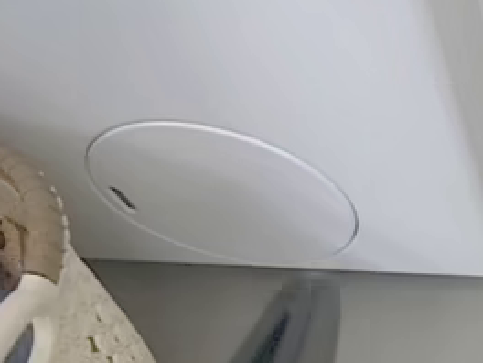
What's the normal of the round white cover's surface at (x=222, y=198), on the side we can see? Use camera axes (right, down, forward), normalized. x=-0.26, y=0.84, z=-0.47
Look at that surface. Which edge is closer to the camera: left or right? Right.
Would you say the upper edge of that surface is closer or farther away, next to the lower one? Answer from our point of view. Closer.
